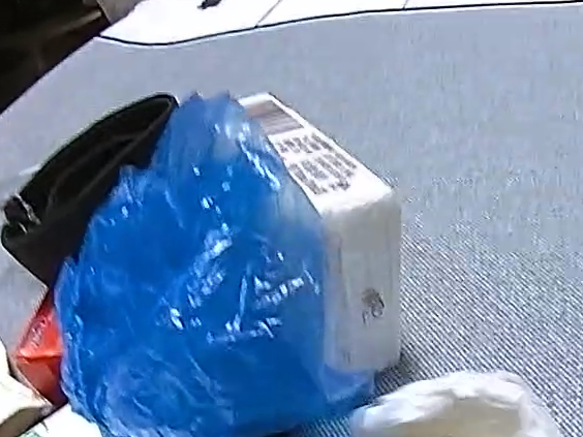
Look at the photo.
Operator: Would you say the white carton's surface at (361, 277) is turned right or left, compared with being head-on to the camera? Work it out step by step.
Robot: Normal (right, down, forward): [0.61, 0.29, -0.73]
Result: right
